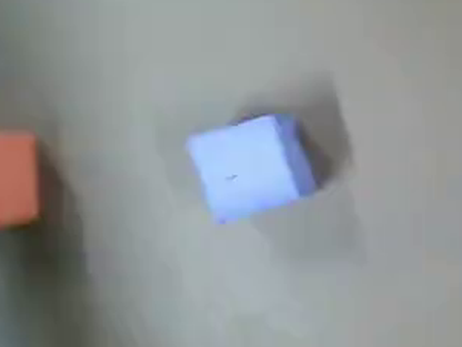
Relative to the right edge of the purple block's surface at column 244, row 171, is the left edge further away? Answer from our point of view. yes
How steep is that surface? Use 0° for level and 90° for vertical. 1 deg
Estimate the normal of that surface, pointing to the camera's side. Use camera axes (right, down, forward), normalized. (-0.31, 0.08, -0.95)
